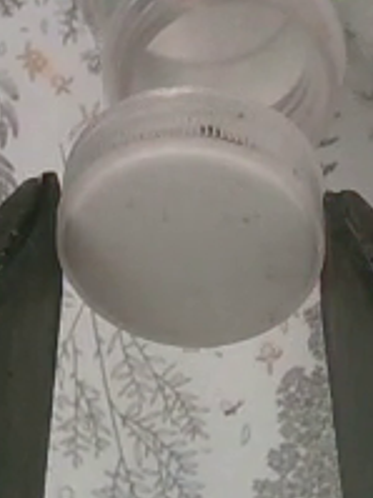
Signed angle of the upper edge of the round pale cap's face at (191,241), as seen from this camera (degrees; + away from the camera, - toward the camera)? -36
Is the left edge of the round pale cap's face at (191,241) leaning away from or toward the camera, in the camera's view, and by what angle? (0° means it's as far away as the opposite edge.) Away by 2 deg.
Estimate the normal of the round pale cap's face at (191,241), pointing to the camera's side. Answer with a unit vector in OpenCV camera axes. (-0.04, 0.59, -0.80)
